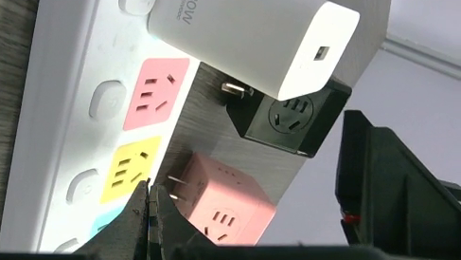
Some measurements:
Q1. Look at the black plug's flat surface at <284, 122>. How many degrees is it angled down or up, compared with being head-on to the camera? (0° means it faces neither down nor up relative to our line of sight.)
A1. 26 deg down.

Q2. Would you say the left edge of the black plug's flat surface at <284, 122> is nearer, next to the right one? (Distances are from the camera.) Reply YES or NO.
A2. YES

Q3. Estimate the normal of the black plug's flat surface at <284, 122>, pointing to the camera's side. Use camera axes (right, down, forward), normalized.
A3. x=0.21, y=0.43, z=-0.88

